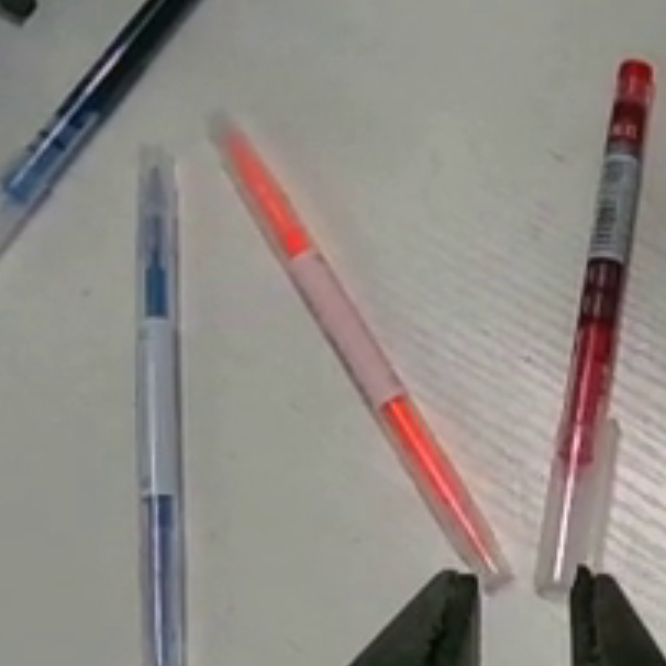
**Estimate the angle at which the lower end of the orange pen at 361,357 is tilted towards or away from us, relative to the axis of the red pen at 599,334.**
Towards us by 10 degrees

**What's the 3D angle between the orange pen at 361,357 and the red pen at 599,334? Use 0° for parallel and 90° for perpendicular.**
39 degrees

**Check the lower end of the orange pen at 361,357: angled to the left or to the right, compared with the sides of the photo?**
To the right

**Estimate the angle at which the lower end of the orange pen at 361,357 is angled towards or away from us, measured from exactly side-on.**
Towards us by 28 degrees

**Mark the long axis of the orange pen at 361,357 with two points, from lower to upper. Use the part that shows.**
499,584 and 215,117

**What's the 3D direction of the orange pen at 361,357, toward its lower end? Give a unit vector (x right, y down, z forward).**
(0.45, 0.76, -0.47)

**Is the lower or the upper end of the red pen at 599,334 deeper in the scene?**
The upper end

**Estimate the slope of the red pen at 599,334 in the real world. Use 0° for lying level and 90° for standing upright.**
2 degrees

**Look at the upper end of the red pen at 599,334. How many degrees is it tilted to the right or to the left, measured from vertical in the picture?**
To the right by 7 degrees

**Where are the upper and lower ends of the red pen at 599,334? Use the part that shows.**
635,61 and 565,597

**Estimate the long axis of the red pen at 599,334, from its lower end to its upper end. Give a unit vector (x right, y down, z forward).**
(0.18, -0.94, 0.30)

